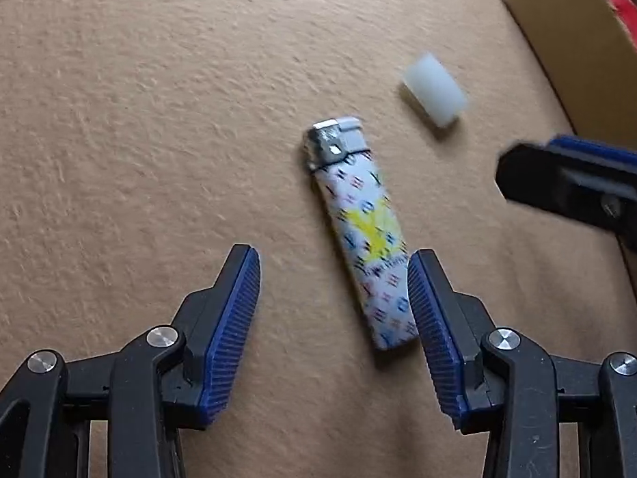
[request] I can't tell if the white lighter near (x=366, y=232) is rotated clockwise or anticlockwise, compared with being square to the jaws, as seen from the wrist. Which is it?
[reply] anticlockwise
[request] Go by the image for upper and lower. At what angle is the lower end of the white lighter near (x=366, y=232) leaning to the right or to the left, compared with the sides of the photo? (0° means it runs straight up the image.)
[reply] right by 18 deg
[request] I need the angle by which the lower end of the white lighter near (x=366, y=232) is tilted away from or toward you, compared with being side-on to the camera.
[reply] toward by 4 deg
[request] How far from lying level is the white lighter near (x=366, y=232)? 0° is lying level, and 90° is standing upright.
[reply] 1 deg
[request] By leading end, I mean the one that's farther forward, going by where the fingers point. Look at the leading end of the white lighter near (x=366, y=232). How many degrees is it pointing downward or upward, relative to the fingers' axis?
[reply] up by 57 deg
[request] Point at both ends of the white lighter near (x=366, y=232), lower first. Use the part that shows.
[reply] (x=402, y=344) and (x=329, y=118)
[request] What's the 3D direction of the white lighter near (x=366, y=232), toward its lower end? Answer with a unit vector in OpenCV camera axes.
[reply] [0.29, 0.95, -0.09]
